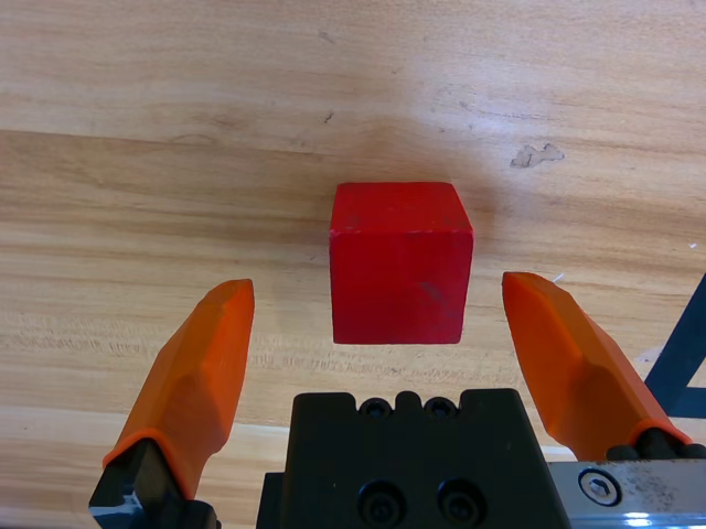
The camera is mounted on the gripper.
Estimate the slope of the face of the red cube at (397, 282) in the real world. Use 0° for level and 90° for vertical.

2 deg

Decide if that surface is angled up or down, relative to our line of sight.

Down

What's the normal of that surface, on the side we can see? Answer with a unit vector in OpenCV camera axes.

x=-0.02, y=0.47, z=-0.88

